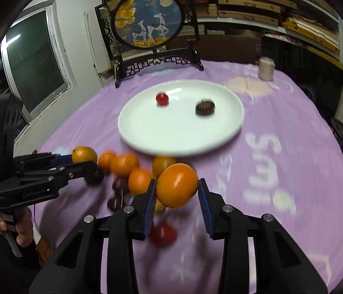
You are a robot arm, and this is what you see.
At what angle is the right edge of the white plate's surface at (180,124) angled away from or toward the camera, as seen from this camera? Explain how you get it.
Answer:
Normal (right, down, forward): (-0.17, -0.66, -0.74)
Result: 11° toward the camera
